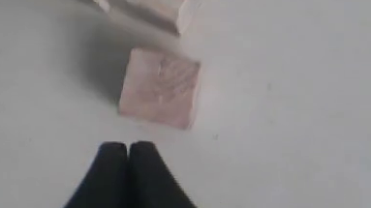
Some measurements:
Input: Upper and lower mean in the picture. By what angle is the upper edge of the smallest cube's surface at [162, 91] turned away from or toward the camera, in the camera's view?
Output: away from the camera by 5°
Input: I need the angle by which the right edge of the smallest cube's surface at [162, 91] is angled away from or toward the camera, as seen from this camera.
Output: toward the camera by 8°
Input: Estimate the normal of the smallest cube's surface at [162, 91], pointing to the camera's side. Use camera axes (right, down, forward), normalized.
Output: x=-0.09, y=-0.07, z=-0.99
